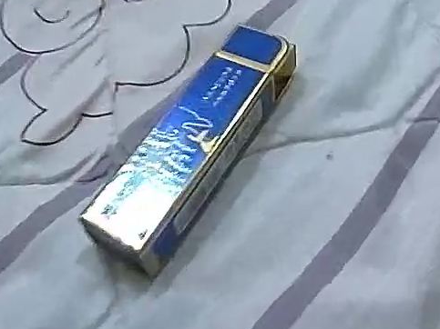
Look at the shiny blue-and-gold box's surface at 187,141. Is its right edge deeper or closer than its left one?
closer
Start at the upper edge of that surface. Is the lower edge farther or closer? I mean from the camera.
closer
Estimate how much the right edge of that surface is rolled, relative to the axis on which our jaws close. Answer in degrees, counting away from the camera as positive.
-5
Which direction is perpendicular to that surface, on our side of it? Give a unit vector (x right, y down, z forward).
(-0.08, -0.54, -0.84)
